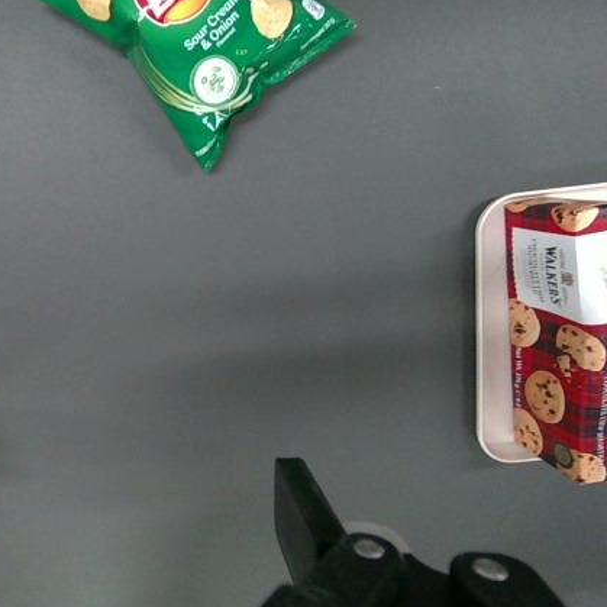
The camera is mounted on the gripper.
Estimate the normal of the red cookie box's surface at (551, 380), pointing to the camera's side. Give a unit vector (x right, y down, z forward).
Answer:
(-0.94, 0.16, -0.29)
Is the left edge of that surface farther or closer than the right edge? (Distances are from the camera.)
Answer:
farther
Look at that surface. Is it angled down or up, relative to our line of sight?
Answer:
down
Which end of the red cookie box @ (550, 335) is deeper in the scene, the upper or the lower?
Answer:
lower
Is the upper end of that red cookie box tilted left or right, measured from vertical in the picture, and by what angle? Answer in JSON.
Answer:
{"direction": "left", "degrees": 3}
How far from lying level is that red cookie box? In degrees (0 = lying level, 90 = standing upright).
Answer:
1°
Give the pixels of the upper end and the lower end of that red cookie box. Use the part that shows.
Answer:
(544, 197) and (557, 479)
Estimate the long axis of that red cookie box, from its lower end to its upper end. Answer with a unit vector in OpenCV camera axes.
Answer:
(-0.11, -0.96, -0.26)
